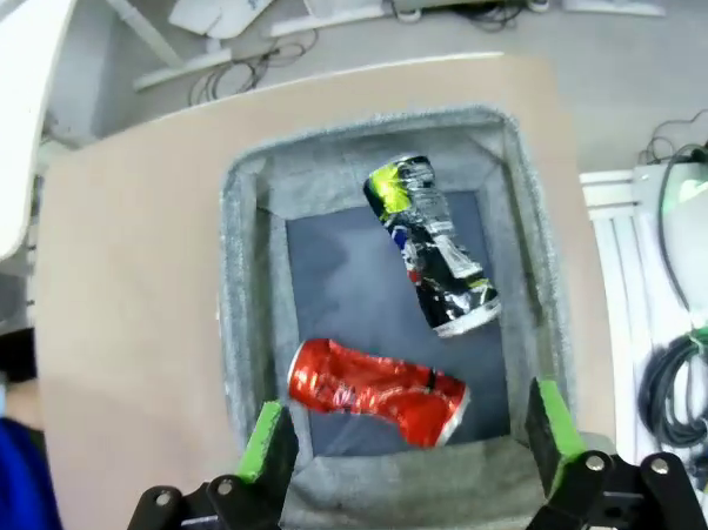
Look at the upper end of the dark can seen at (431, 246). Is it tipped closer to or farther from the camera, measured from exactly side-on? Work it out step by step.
Ends: upper (387, 164); lower (472, 330)
Axis, lower to upper (right, down, forward): (-0.42, -0.88, 0.20)
Result: Farther
